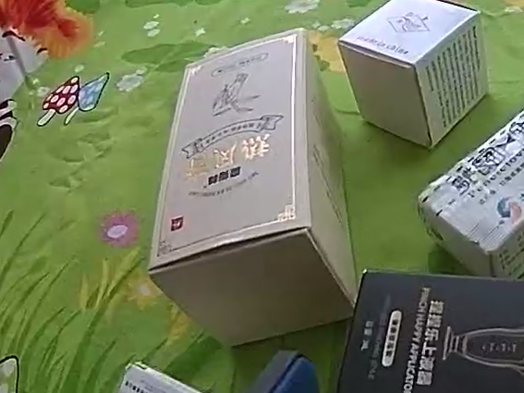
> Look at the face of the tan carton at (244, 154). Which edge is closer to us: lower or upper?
Lower.
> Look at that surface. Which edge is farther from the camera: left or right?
Left.
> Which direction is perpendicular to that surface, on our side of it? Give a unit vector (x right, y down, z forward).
x=-0.39, y=-0.61, z=-0.69
